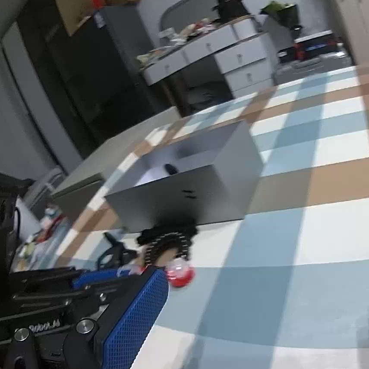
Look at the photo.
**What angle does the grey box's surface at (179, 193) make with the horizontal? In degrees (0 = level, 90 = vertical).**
89°

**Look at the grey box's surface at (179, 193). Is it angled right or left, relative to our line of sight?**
left

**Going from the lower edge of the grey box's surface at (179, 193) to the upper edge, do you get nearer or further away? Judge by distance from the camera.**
nearer

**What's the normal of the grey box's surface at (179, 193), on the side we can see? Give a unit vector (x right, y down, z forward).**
[-0.44, 0.60, -0.67]

